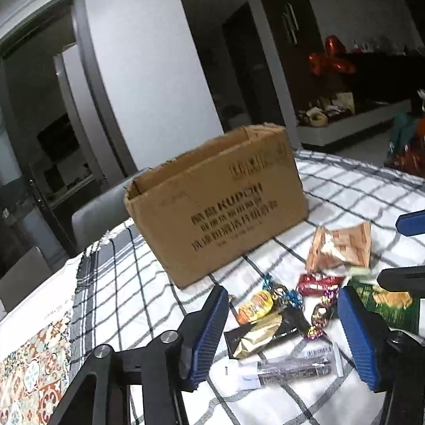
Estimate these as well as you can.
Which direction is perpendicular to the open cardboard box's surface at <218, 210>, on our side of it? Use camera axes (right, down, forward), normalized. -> (0.26, 0.35, -0.90)
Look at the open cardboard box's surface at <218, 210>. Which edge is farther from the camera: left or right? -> the right edge
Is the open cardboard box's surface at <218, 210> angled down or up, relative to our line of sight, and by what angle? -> 21° down
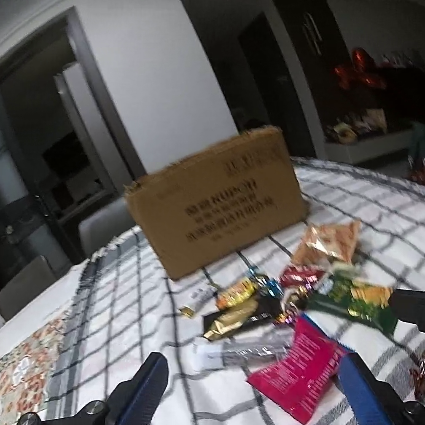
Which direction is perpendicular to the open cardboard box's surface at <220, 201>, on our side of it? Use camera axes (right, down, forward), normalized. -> (0.16, 0.28, -0.95)
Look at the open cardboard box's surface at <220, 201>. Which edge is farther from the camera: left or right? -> the right edge
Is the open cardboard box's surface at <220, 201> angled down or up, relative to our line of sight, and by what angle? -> 15° down
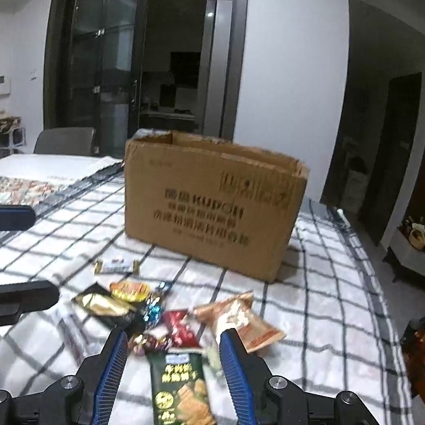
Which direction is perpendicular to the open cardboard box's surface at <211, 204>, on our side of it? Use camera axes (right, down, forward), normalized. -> (-0.31, 0.36, -0.88)
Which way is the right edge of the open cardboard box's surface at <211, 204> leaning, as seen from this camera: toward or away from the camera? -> toward the camera
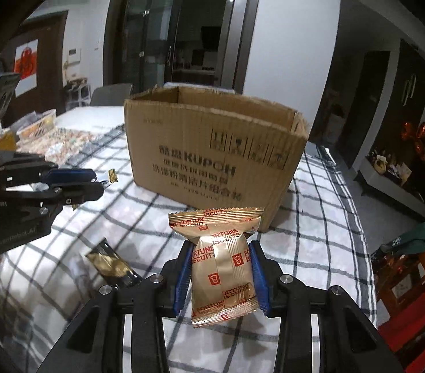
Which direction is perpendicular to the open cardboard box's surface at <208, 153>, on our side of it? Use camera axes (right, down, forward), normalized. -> (-0.39, 0.57, -0.72)
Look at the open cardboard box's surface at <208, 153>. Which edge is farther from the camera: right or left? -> the left edge
